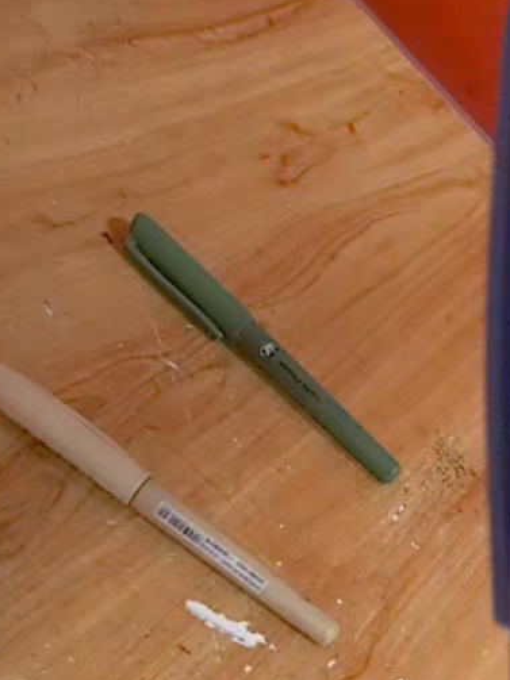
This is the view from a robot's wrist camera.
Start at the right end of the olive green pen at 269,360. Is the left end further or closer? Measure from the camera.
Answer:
further
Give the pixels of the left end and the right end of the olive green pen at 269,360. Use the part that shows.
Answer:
126,228 and 396,477
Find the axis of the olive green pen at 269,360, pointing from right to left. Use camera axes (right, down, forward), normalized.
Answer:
x=-0.74, y=-0.65, z=0.18
